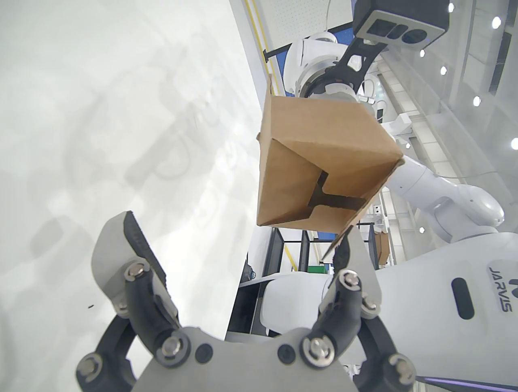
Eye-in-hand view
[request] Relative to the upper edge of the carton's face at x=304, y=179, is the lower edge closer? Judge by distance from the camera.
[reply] No.
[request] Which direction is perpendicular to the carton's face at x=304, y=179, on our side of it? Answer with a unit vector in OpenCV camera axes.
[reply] x=-0.10, y=0.68, z=-0.73
